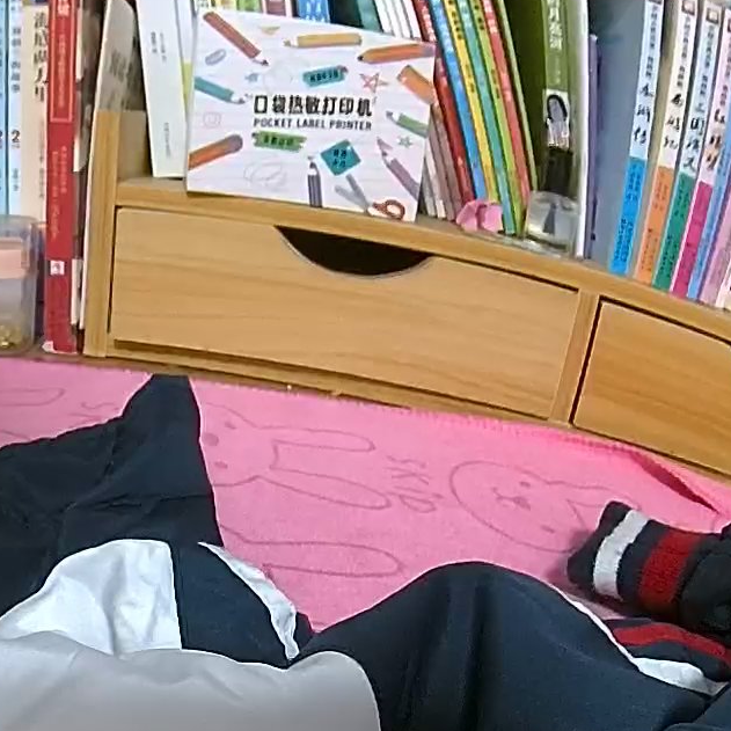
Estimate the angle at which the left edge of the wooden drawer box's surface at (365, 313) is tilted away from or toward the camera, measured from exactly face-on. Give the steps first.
Normal (right, down, forward): x=0.09, y=0.18, z=-0.98
Result: 6° toward the camera
